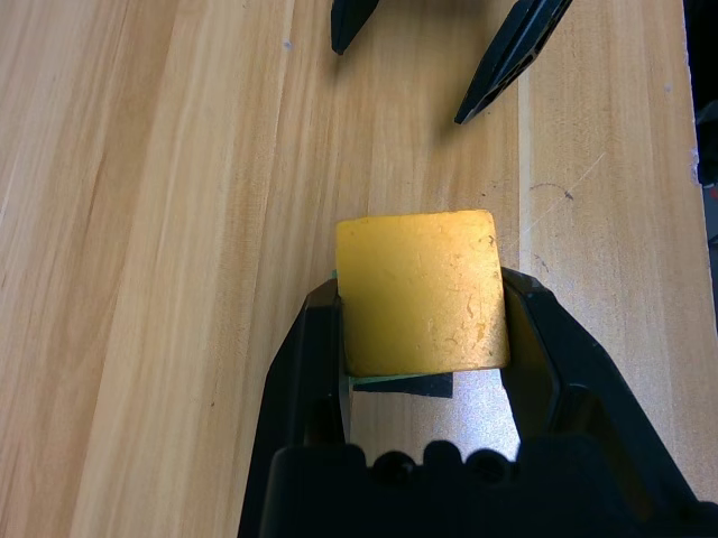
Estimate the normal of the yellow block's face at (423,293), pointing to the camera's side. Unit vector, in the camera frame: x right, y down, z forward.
x=-0.10, y=-0.22, z=-0.97

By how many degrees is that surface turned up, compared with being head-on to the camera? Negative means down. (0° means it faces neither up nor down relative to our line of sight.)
10

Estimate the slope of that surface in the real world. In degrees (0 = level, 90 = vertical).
1 deg

